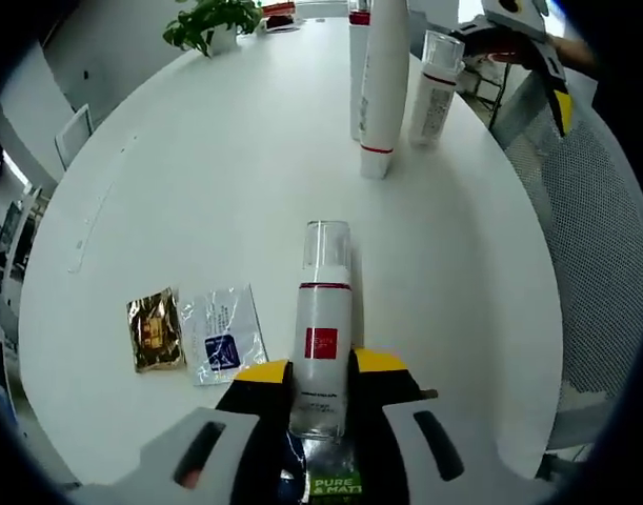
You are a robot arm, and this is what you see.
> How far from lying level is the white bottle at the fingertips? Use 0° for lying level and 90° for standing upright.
5 deg.
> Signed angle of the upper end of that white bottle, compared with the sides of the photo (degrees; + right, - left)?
2
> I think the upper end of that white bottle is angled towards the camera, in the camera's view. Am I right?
No.
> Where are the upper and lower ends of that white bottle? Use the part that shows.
(326,221) and (318,438)
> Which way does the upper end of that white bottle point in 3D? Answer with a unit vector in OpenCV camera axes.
[0.03, -0.87, 0.49]
